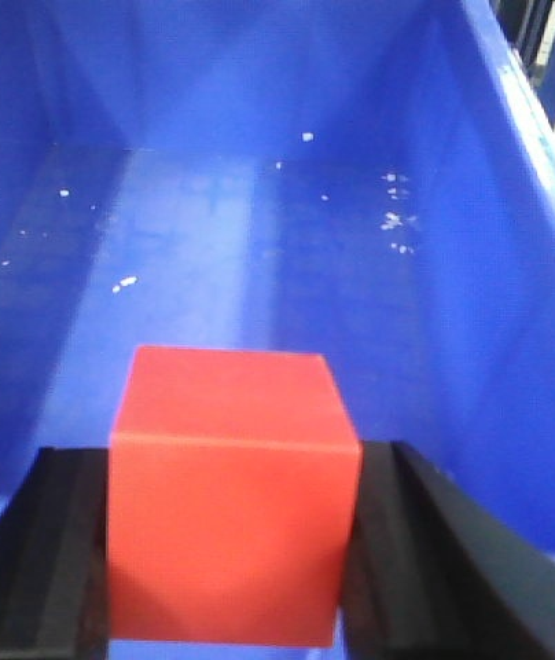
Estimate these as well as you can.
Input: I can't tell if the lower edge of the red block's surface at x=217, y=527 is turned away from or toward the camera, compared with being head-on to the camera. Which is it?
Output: away
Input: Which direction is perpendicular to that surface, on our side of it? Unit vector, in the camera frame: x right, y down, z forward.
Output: [0.09, 0.36, -0.93]
